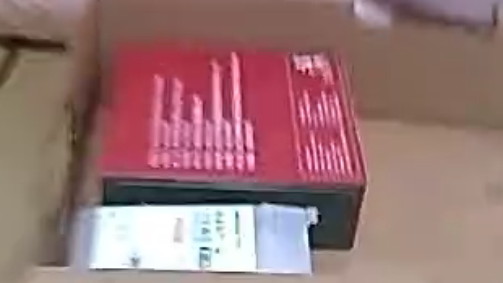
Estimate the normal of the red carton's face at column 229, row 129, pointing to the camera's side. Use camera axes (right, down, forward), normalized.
(0.10, -0.82, -0.57)
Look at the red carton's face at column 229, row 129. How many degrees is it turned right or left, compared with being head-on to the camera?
Right by 8 degrees
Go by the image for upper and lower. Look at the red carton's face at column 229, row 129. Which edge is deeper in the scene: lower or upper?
The upper edge
